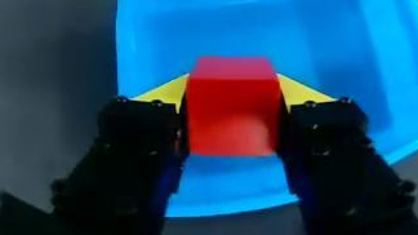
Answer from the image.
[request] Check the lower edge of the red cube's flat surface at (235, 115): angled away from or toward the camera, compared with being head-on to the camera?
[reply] Away from the camera.
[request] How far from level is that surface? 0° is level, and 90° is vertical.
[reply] 22 degrees.
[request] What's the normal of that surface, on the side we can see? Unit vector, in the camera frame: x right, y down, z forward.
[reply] [-0.04, 0.36, -0.93]
